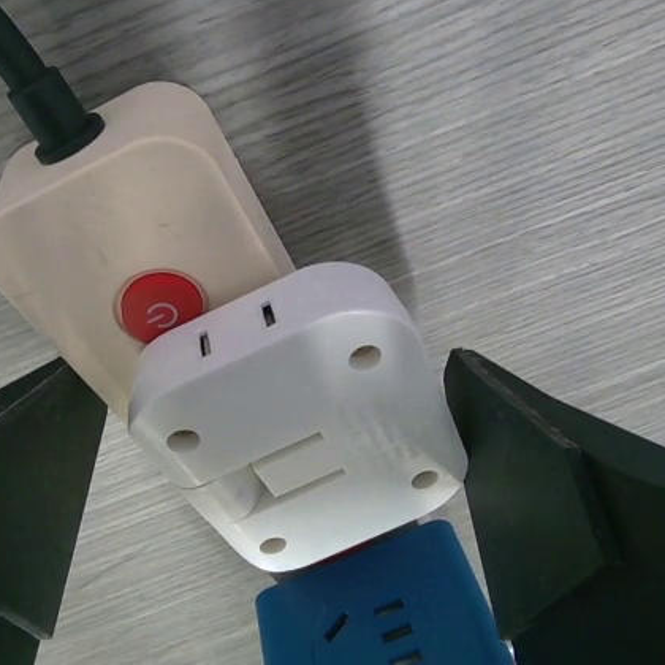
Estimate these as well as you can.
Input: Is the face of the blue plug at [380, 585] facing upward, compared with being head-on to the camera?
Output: yep
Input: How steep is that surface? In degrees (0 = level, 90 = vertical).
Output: 85 degrees
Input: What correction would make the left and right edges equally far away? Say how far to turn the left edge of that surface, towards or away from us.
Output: turn it 11 degrees towards us
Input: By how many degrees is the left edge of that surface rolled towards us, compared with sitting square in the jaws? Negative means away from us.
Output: -18
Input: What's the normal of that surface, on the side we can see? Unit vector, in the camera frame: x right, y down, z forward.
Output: [-0.25, -0.65, -0.72]
